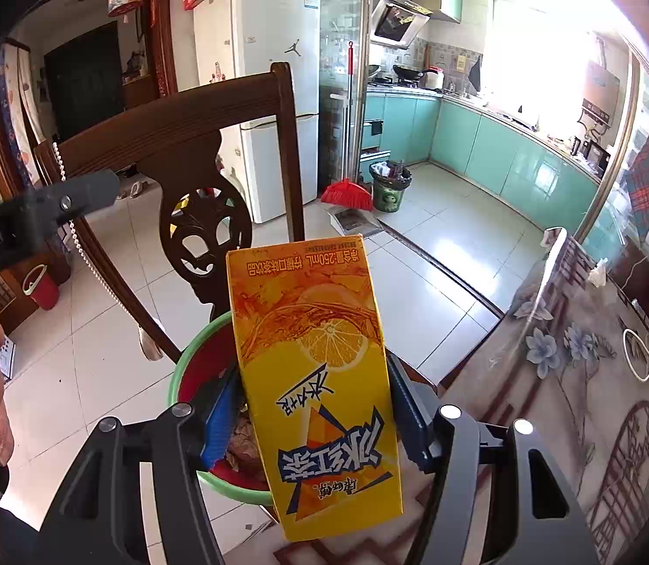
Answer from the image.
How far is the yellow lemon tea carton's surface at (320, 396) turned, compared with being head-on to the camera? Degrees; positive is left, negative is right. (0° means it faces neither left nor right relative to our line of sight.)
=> -4
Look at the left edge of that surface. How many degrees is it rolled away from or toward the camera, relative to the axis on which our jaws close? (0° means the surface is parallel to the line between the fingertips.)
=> Toward by 3 deg
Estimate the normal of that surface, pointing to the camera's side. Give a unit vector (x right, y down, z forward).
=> x=0.09, y=-0.25, z=-0.96
